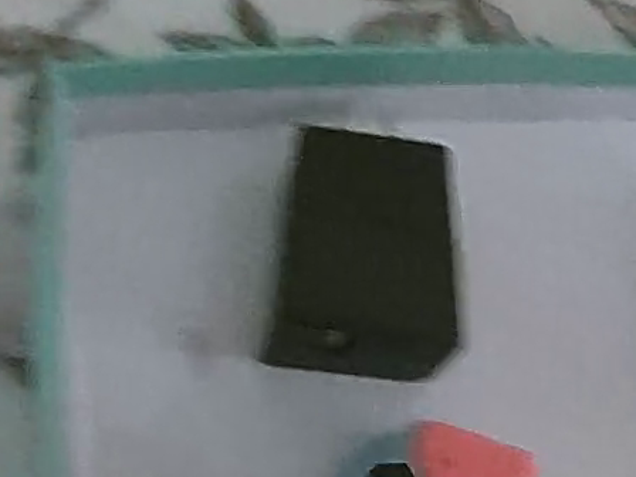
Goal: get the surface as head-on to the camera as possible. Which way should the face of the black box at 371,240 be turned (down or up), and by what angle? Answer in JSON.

{"turn": "down", "degrees": 26}

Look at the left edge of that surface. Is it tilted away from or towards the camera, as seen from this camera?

Towards

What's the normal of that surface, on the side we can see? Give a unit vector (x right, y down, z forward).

x=0.19, y=-0.42, z=-0.89

